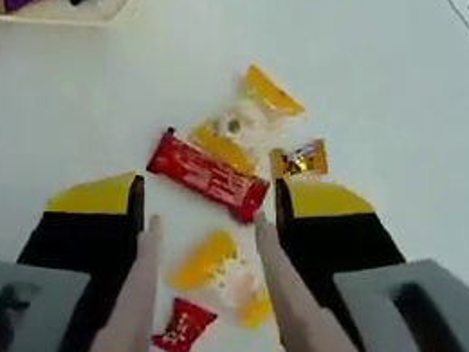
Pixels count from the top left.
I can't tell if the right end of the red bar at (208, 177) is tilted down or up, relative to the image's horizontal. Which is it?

down

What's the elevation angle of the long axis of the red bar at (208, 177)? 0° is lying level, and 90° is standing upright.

4°

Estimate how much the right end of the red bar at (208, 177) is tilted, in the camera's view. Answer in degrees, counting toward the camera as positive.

-5

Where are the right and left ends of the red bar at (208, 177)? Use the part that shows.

(262, 203) and (155, 147)

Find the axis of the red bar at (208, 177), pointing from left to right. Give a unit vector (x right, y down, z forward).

[0.87, 0.46, 0.15]

